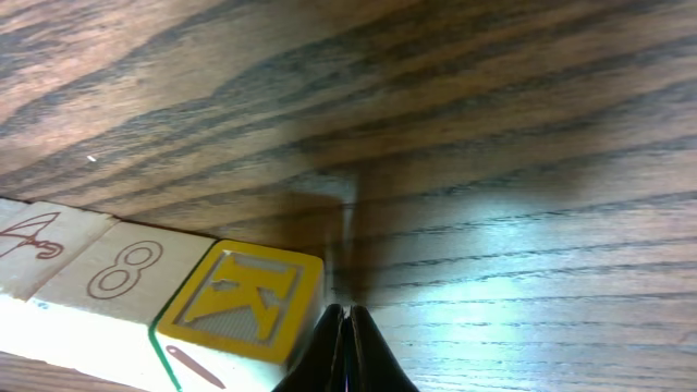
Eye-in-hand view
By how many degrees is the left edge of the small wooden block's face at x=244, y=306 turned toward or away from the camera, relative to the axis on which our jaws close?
toward by 1°

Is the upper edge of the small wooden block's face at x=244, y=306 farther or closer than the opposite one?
farther

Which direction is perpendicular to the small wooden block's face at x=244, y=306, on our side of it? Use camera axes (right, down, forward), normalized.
(0.03, -0.76, -0.65)

